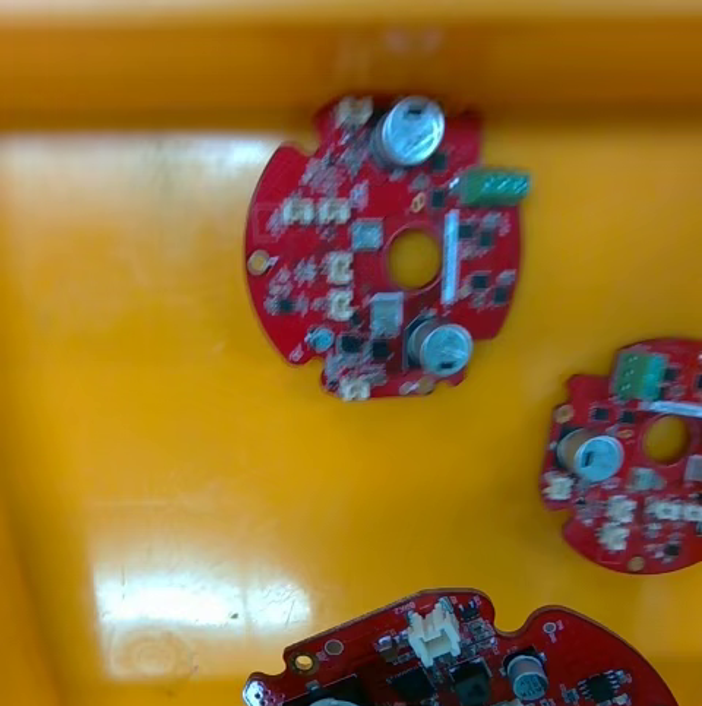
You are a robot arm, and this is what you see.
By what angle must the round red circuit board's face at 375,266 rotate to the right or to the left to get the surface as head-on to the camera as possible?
Turn it 15 degrees left.
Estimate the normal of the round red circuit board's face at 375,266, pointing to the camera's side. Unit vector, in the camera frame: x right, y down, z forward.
x=0.22, y=0.19, z=-0.96
